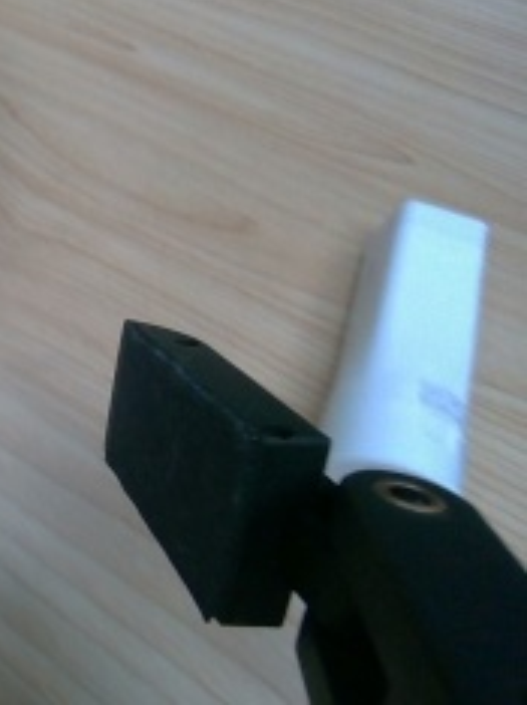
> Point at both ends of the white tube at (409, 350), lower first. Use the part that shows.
(382, 491) and (437, 203)
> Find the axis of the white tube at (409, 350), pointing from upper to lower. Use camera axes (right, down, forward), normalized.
[-0.21, 0.66, -0.72]
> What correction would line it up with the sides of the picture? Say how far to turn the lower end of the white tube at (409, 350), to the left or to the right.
Turn it right by 11 degrees
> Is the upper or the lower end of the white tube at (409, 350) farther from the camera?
Upper
